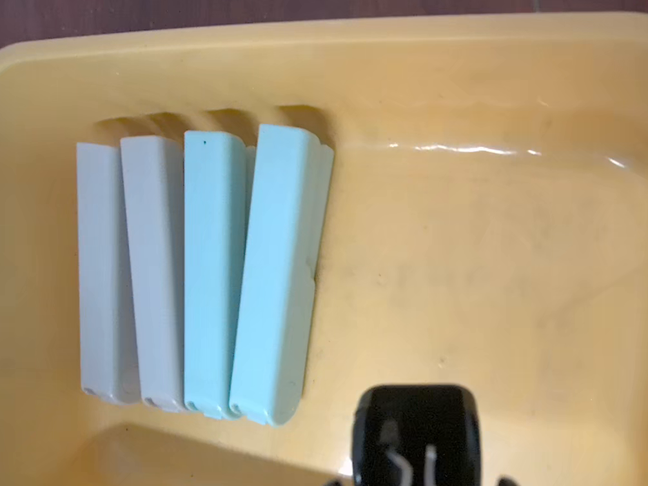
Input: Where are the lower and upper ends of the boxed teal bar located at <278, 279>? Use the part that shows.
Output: <262, 424> and <294, 127>
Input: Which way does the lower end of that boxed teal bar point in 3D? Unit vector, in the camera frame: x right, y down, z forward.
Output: x=-0.15, y=0.99, z=0.00
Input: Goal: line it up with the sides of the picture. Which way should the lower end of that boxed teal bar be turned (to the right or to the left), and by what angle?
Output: Turn it to the right by 6°.
